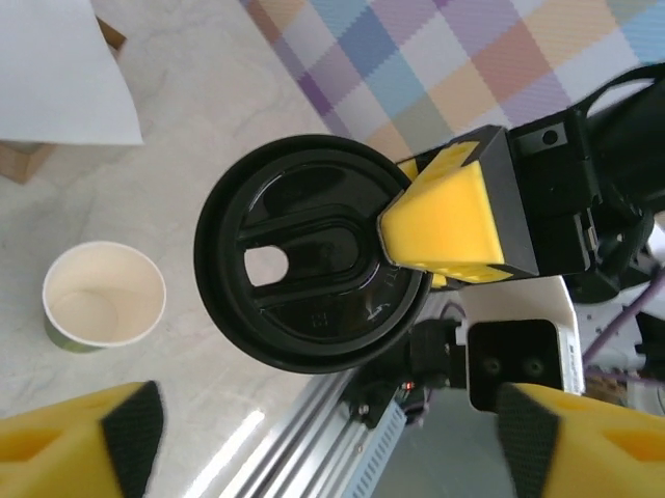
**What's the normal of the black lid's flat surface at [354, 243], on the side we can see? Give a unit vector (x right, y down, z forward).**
[0.22, -0.03, -0.98]

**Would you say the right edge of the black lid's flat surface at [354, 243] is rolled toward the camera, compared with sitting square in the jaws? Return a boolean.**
False

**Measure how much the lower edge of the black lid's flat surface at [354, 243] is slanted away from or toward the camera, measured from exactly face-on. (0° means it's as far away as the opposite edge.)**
2 degrees toward the camera.

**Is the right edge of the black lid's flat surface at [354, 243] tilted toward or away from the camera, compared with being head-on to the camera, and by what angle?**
16 degrees away from the camera.

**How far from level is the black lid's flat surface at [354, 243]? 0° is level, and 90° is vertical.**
35 degrees.

